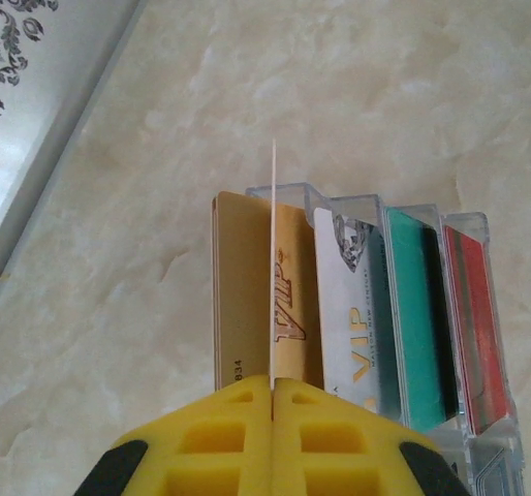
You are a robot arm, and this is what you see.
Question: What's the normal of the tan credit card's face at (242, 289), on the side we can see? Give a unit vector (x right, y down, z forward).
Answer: [0.54, -0.19, -0.82]

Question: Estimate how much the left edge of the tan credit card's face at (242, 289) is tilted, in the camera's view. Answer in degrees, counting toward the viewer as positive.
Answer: 30

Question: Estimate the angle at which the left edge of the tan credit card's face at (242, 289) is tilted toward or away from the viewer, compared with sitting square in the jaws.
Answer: 34 deg toward the viewer.

